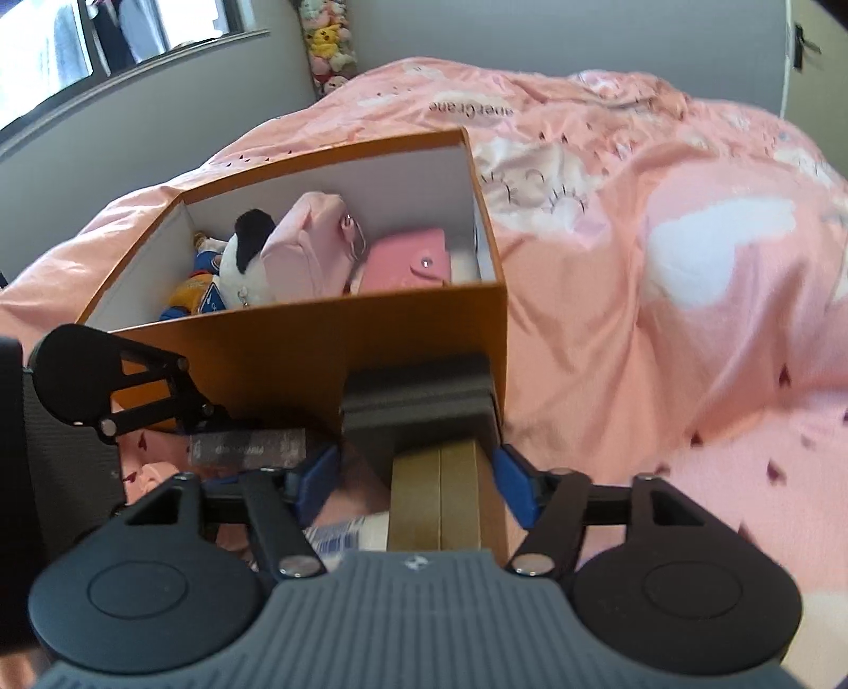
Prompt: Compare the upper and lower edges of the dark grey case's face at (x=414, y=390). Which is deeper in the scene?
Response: Upper.

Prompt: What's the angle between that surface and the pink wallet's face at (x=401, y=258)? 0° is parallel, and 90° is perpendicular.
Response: 3 degrees.

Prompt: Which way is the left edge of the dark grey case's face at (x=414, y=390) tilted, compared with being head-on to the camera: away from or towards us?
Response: Away.

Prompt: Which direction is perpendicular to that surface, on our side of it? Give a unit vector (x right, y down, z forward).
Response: (-0.18, -0.58, -0.80)

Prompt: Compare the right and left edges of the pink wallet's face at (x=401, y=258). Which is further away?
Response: Left.

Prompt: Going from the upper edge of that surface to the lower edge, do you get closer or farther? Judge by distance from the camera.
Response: Closer.

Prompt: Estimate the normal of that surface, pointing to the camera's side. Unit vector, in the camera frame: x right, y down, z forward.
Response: (-0.20, -0.61, -0.77)

